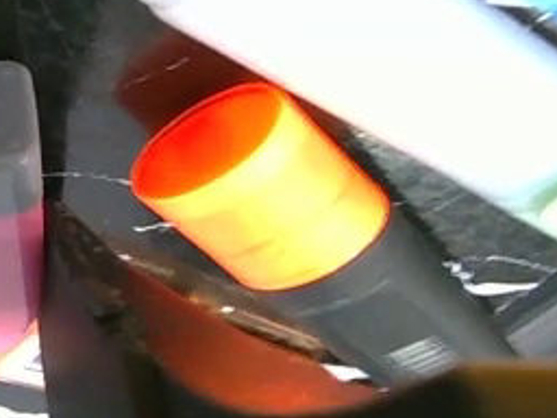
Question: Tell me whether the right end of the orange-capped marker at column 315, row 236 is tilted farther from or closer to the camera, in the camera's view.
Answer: farther

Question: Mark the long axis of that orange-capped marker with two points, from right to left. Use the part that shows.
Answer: column 474, row 388 and column 180, row 108

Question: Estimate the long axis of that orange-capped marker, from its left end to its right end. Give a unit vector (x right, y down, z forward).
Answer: x=0.46, y=0.46, z=0.76

